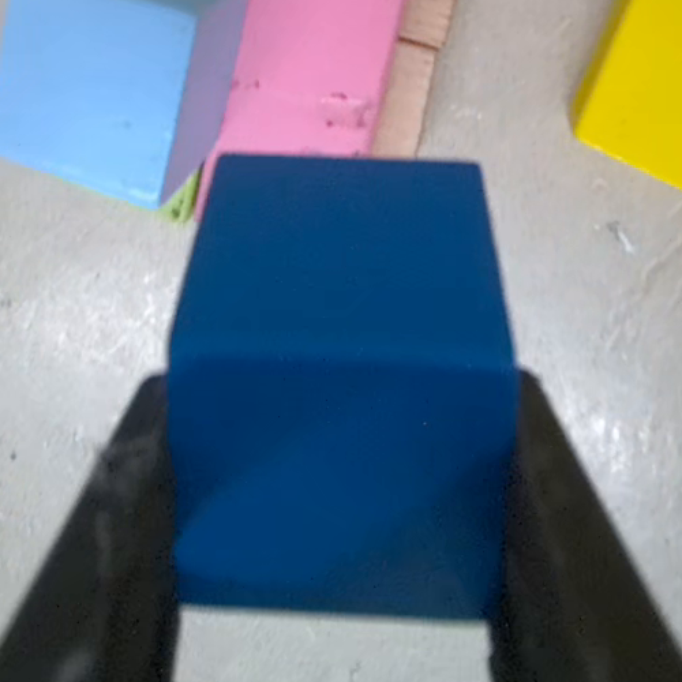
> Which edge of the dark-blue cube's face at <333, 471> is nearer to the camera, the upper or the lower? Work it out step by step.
Normal (right, down, forward): x=-0.03, y=0.59, z=-0.81
Result: upper
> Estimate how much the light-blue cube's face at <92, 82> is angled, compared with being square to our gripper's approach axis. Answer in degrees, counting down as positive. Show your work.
Normal (right, down, forward): x=-0.17, y=0.47, z=-0.87
Fingers: x=-0.02, y=-0.77, z=0.64
Result: -22
